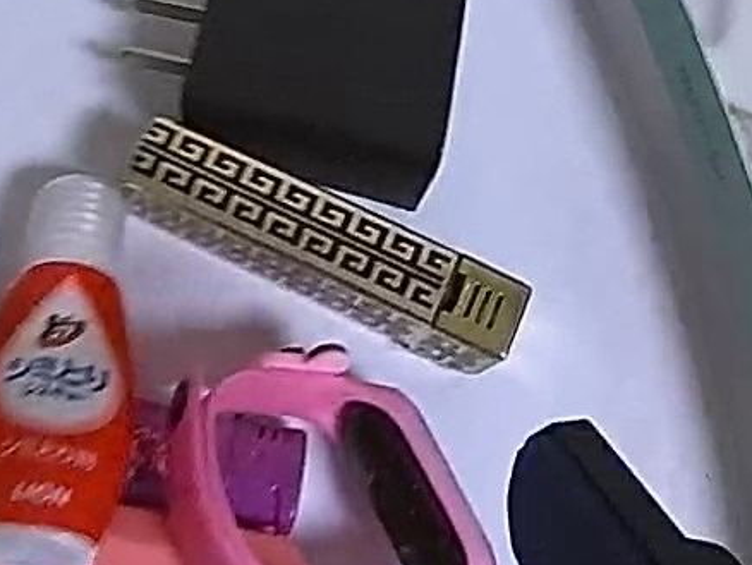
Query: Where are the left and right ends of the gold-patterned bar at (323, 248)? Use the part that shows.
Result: (131, 153) and (515, 343)
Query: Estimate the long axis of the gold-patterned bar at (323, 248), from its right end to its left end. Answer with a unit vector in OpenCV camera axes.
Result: [-0.89, -0.44, -0.11]
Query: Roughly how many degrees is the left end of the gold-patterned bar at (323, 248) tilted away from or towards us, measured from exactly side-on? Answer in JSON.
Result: {"direction": "towards", "degrees": 3}
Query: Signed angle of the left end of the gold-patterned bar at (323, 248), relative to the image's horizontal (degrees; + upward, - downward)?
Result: 26
